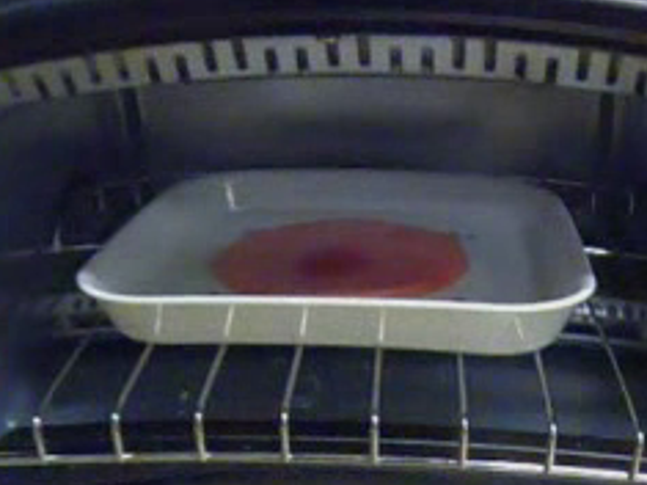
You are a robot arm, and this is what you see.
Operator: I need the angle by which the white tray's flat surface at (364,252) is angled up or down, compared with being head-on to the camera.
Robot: up by 66°
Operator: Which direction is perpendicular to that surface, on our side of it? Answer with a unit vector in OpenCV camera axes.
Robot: (-0.02, -0.92, -0.40)
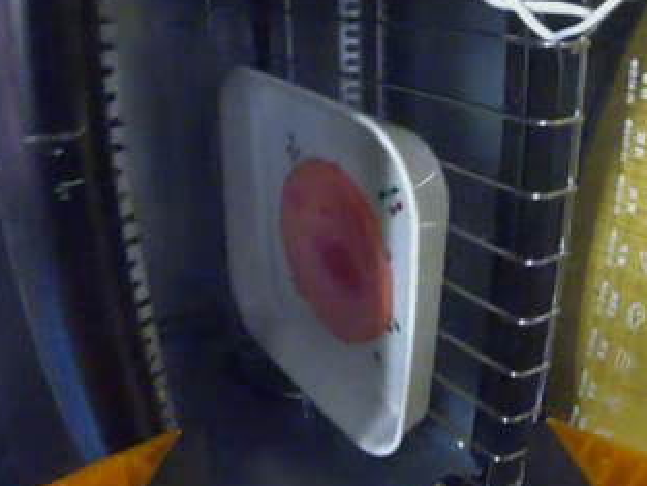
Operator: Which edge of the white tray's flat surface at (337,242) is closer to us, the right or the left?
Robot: right
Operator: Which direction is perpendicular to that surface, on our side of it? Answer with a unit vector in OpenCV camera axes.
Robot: (-0.86, 0.21, -0.47)
